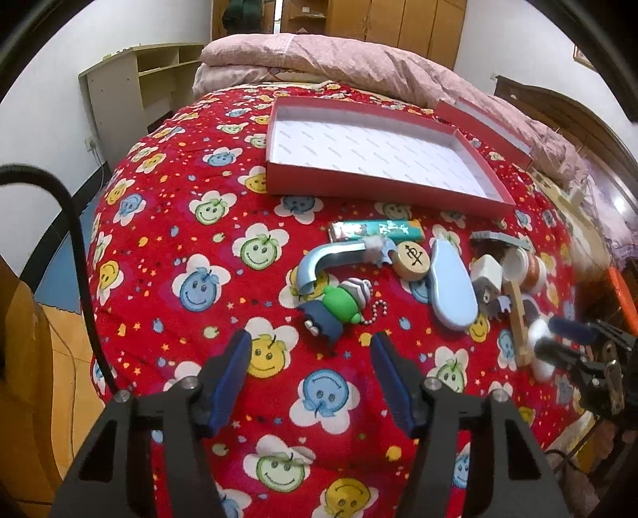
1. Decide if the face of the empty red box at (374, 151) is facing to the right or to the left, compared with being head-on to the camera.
right
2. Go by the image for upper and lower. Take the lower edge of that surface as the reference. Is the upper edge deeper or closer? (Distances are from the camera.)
deeper
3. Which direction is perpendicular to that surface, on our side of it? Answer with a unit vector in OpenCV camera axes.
x=0.14, y=-0.54, z=-0.83
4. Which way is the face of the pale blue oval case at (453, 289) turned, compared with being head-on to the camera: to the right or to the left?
right
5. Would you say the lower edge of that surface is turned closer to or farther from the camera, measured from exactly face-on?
closer
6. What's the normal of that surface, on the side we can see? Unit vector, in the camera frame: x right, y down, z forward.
x=0.08, y=-0.56, z=-0.83
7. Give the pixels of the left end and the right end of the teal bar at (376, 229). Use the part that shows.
(328, 231) and (424, 229)
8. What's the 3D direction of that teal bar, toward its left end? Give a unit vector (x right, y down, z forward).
x=-0.98, y=0.06, z=-0.17
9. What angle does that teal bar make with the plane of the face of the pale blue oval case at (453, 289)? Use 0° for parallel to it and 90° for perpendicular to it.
2 deg
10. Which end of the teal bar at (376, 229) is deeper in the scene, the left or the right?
right
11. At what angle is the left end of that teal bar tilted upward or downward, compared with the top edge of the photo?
down by 1 deg
